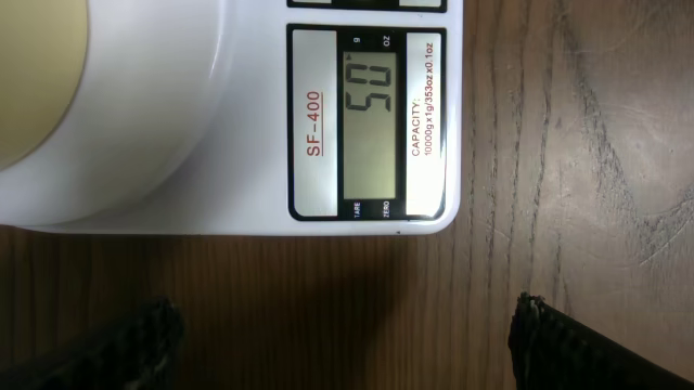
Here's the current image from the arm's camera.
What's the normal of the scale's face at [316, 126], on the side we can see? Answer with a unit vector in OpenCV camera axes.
(0.06, 0.06, -1.00)
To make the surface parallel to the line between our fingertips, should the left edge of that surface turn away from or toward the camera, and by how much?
Turn it away from the camera by 4 deg.
